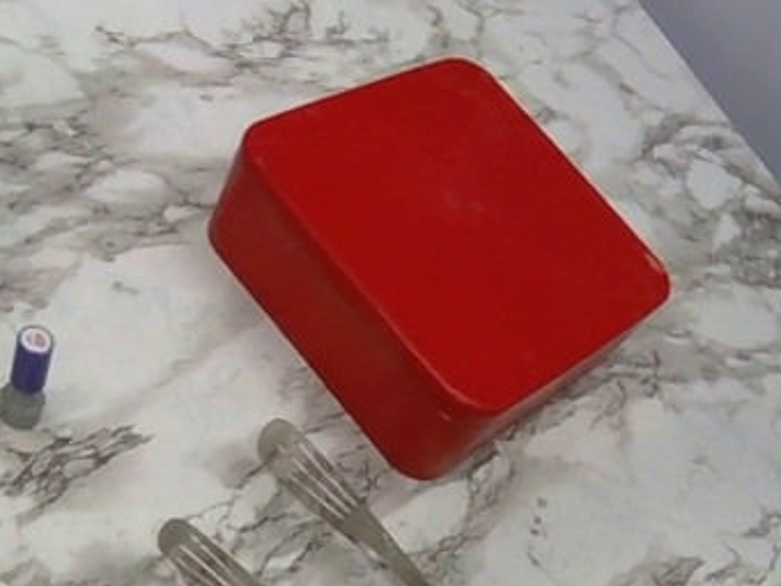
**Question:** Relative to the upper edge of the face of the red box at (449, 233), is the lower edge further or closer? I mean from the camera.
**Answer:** closer

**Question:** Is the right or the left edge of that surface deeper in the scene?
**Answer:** right

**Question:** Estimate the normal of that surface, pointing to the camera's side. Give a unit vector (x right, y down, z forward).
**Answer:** x=0.40, y=-0.60, z=-0.69

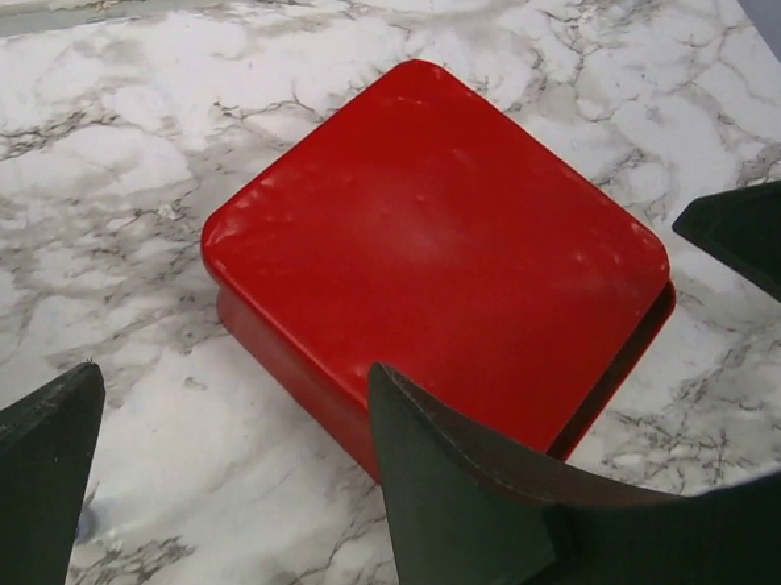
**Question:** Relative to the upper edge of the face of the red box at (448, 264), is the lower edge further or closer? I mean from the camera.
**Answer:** closer

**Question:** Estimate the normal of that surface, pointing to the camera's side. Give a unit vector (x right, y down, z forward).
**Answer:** x=0.33, y=-0.33, z=-0.88

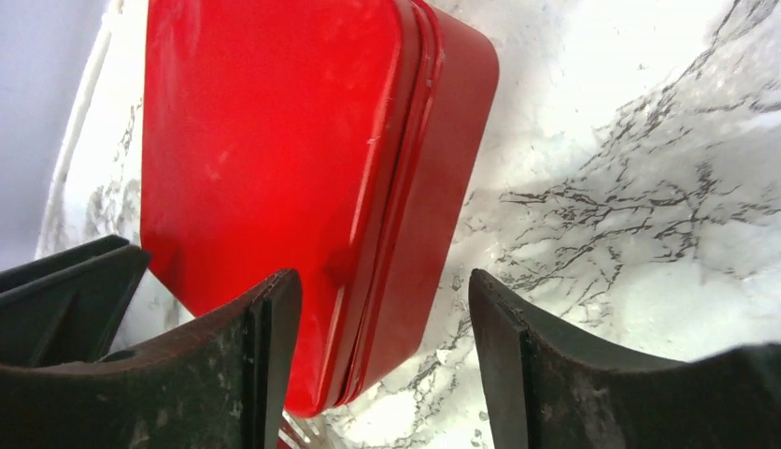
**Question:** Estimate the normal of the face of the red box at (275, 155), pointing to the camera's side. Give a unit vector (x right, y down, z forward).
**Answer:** x=-0.61, y=0.13, z=-0.78

